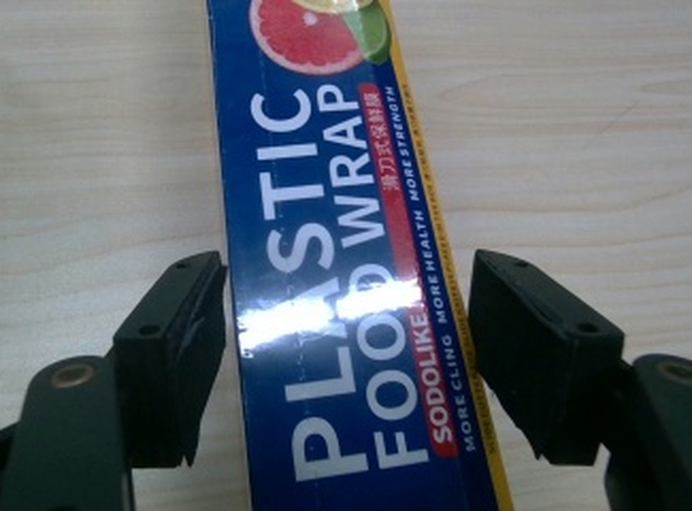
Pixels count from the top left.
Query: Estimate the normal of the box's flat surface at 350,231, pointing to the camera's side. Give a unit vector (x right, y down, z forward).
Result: x=0.19, y=-0.34, z=-0.92
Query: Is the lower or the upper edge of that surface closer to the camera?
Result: lower
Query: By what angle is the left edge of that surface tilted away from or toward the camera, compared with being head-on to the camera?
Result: 12° toward
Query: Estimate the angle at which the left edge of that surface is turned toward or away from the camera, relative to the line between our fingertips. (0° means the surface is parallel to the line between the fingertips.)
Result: 6° toward
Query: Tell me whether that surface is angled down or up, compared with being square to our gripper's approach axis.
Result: up
